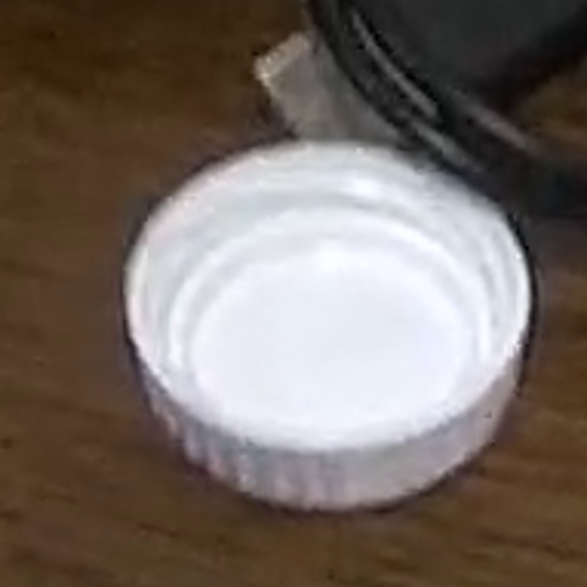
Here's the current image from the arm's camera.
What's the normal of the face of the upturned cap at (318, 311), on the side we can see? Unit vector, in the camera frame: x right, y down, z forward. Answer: x=-0.05, y=-0.57, z=-0.82
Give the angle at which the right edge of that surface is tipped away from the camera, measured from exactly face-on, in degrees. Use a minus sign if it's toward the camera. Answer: -3
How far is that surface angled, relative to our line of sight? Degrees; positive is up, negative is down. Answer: 35
